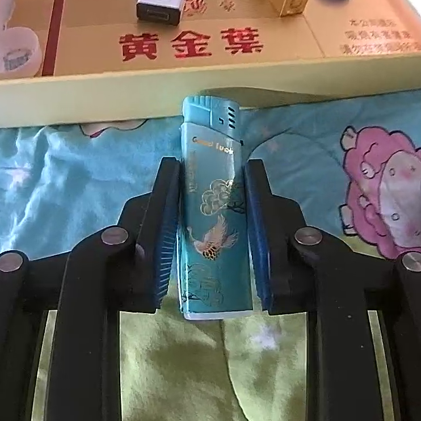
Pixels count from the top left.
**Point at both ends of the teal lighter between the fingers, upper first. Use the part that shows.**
(x=209, y=95) and (x=213, y=319)

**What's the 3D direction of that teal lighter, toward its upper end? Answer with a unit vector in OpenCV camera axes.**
[-0.01, -0.97, 0.23]

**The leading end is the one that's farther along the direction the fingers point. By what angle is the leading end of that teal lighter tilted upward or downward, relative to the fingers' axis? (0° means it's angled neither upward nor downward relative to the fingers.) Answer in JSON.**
{"direction": "up", "degrees": 40}

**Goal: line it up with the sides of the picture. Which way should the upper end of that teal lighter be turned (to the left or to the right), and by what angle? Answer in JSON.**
{"turn": "right", "degrees": 1}

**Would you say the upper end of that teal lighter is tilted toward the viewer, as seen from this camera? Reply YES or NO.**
NO

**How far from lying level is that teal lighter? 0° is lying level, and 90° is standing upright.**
5 deg

